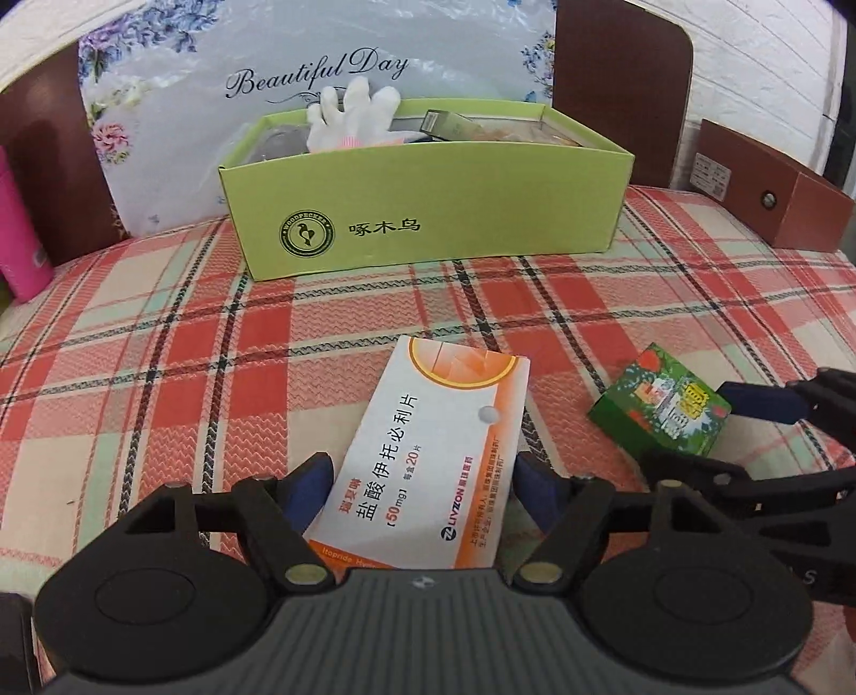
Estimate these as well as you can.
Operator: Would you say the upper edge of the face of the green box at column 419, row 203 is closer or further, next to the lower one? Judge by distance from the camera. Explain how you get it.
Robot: Normal (right, down, forward): x=0.17, y=0.72, z=-0.67
Result: closer
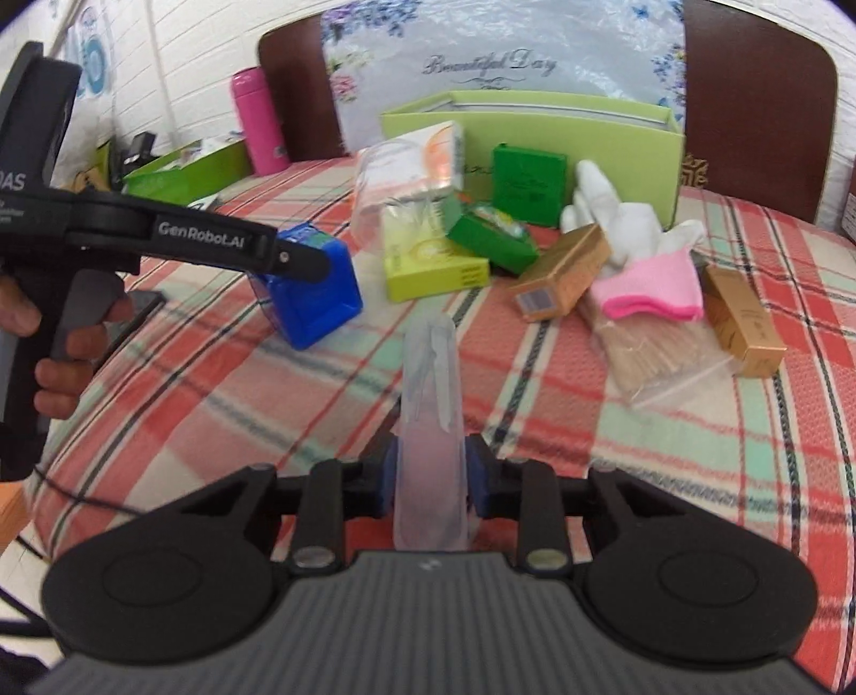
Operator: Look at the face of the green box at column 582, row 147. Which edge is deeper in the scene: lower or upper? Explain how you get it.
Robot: Normal (right, down, forward): x=-0.46, y=0.66, z=-0.59
Result: lower
